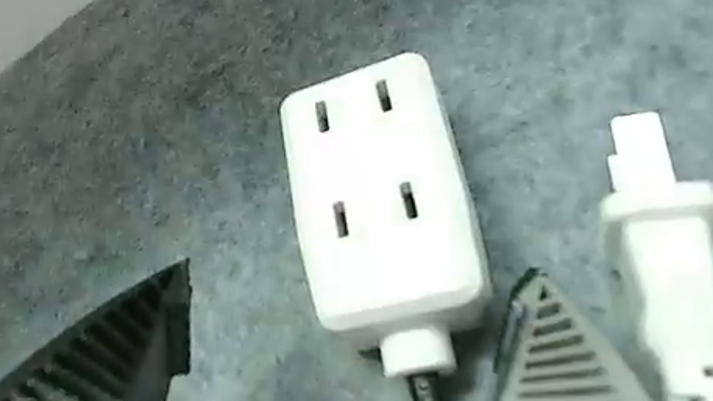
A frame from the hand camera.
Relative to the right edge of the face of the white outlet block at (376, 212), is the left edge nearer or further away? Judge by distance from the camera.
Further away.

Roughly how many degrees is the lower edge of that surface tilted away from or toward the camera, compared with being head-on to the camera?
Toward the camera by 23 degrees.

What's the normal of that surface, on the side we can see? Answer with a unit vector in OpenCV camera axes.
x=-0.26, y=-0.40, z=-0.88

